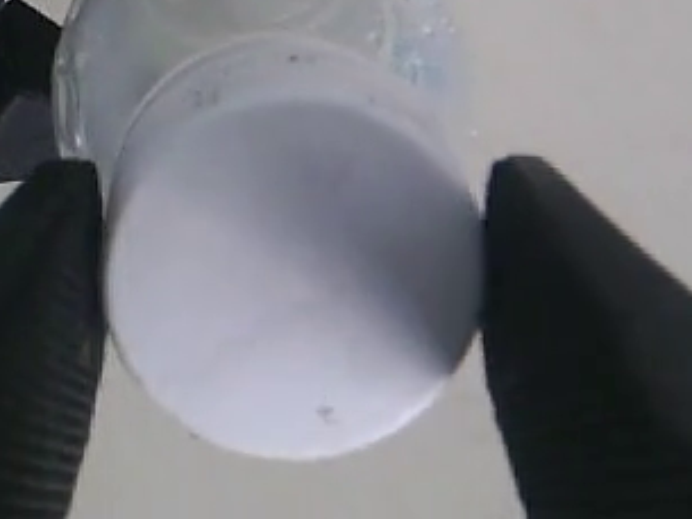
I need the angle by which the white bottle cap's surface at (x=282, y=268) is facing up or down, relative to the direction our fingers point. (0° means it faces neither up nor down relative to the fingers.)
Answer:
Up by 18°
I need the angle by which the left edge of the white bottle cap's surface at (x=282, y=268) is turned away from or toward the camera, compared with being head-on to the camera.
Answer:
Toward by 2°
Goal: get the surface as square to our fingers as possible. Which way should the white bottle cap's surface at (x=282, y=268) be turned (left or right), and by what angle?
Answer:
Turn it left by 1°
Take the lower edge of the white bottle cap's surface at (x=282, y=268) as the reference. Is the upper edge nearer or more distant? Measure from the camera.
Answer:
Nearer
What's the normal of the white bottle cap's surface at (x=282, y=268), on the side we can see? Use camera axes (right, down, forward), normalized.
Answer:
x=0.09, y=0.32, z=-0.94
